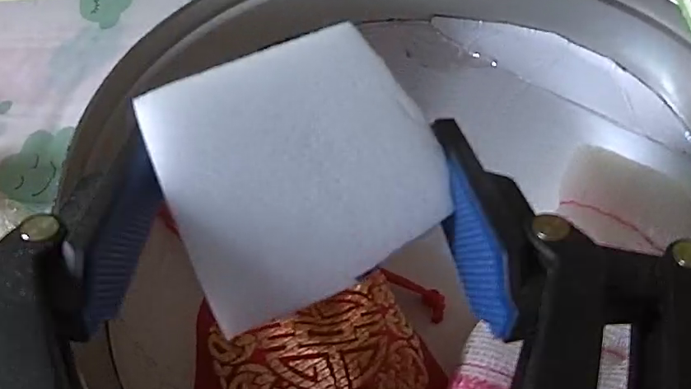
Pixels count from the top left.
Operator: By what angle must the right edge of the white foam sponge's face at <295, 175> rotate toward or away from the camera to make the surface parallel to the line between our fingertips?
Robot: Turn it toward the camera by 7°.
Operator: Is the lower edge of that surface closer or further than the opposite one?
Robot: Closer.
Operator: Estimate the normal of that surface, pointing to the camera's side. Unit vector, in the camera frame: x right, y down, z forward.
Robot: (0.22, -0.26, -0.94)
